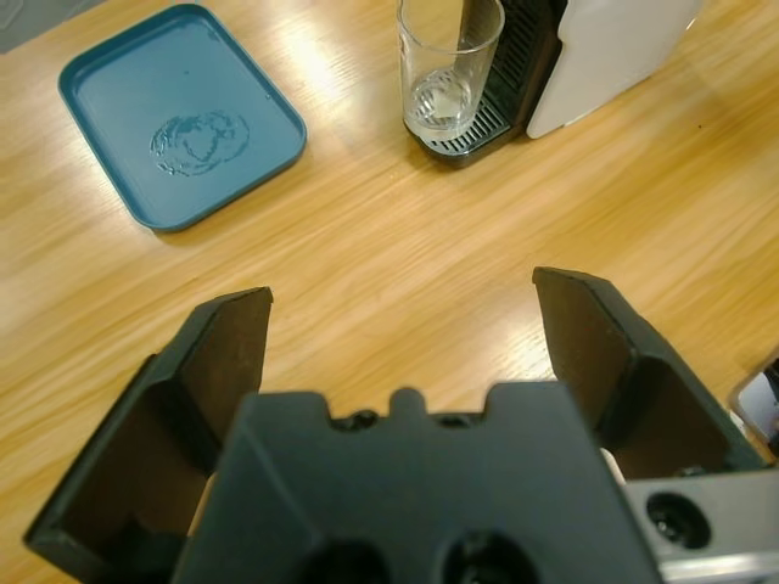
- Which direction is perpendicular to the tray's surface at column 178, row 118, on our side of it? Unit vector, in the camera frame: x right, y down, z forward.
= (0.00, -0.31, -0.95)
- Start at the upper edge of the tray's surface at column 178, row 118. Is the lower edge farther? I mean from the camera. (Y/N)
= N
